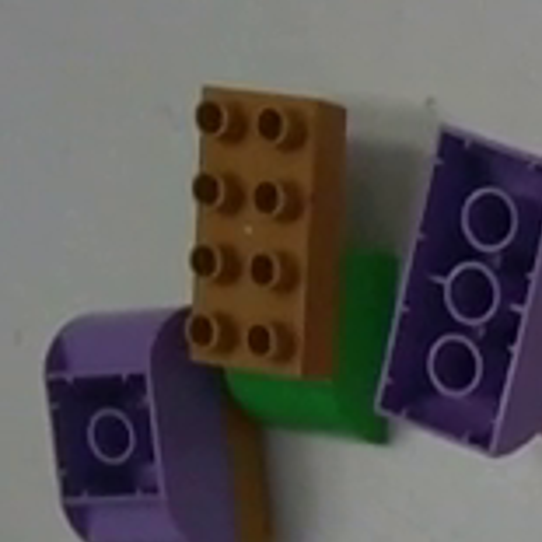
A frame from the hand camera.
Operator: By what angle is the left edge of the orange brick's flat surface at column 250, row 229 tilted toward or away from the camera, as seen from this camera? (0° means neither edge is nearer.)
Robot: 44 deg away from the camera
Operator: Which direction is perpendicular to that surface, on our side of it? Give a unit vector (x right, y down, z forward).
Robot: (-0.68, -0.07, -0.73)
